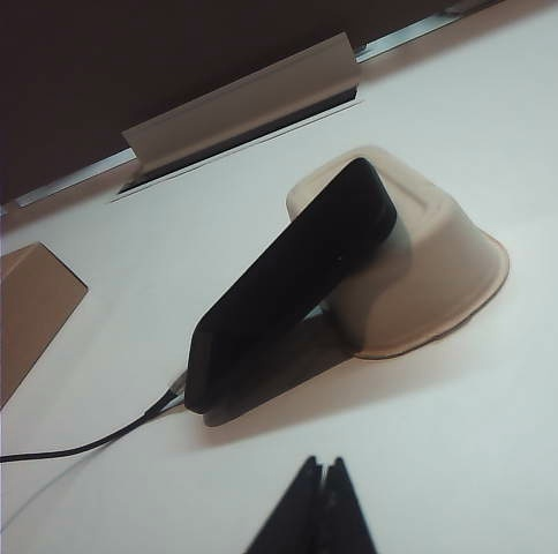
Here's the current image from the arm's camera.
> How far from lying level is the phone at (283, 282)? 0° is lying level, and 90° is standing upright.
22°.
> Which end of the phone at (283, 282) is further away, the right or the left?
The left end.
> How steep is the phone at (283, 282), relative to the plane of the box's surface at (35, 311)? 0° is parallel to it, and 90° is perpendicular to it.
65°.
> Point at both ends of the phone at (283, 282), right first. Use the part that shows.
(387, 181) and (170, 392)
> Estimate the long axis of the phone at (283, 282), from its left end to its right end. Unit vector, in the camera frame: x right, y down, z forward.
[0.63, -0.63, -0.45]
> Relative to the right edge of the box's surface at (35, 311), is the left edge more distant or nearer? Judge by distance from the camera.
Nearer.
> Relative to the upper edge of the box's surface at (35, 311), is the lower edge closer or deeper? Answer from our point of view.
Closer.
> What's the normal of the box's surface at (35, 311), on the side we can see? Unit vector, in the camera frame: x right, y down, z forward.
[0.83, -0.26, -0.49]
